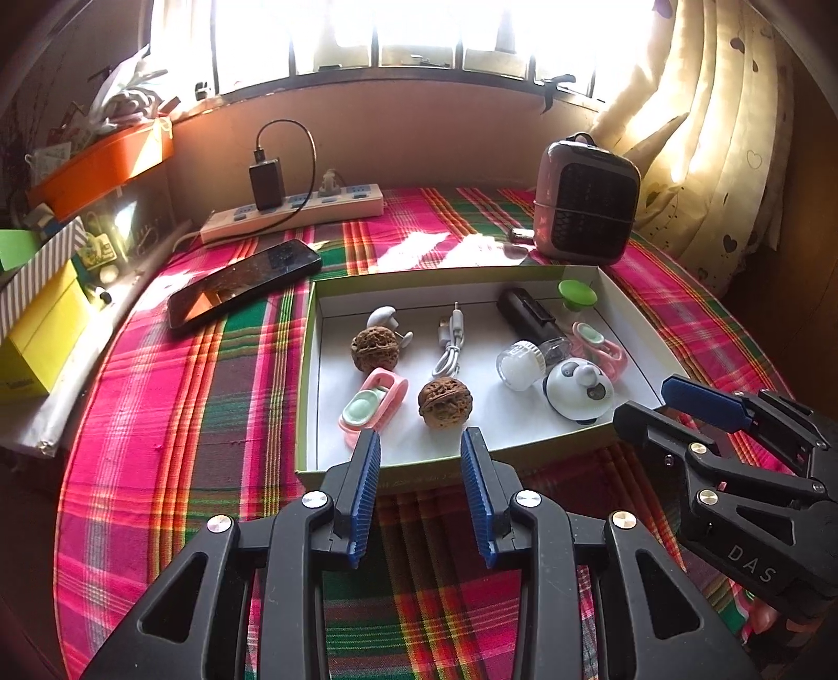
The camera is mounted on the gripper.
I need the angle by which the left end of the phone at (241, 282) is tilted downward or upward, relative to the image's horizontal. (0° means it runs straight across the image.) 26° downward
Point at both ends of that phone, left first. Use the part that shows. (167, 322) and (317, 248)
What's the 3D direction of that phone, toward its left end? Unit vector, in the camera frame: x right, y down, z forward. (-0.75, 0.45, -0.49)
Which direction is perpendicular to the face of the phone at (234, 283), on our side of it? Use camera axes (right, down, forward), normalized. (0.01, -0.73, -0.69)
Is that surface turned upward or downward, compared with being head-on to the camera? Upward
